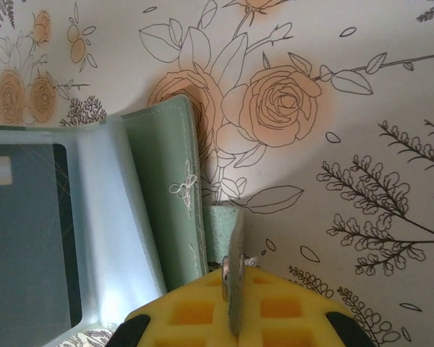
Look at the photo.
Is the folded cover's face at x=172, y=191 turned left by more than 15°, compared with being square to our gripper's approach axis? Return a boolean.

True

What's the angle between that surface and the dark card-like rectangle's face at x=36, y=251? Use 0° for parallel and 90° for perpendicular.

86°.

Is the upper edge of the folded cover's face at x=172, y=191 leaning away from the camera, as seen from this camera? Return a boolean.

False

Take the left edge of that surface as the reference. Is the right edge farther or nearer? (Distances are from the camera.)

Nearer.

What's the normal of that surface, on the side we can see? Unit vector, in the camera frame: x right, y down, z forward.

(-0.56, 0.09, -0.83)

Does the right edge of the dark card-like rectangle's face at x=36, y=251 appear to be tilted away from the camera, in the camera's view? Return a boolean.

True

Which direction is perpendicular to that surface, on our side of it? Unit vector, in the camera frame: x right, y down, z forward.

(0.79, 0.04, -0.61)

